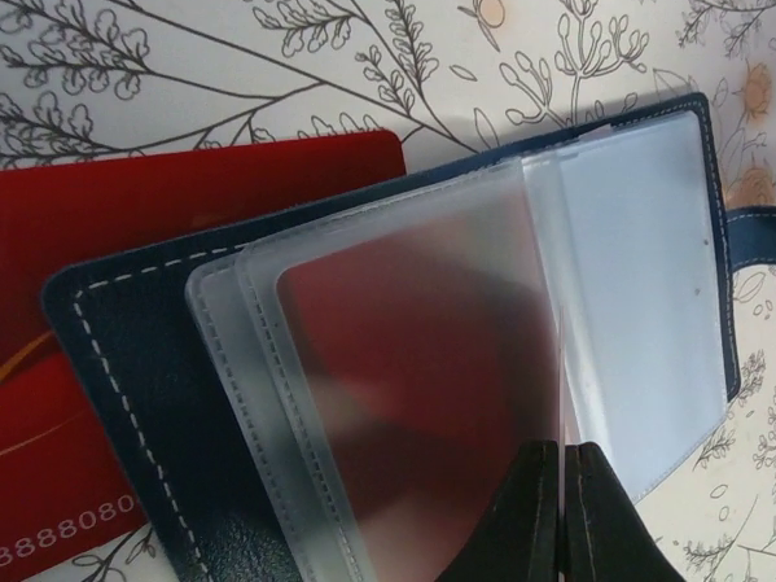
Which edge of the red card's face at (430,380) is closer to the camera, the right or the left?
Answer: left
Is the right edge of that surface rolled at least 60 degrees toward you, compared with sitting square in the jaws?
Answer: nope
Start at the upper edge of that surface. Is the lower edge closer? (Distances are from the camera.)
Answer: nope
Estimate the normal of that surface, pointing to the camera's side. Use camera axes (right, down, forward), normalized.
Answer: x=0.48, y=0.10, z=-0.87
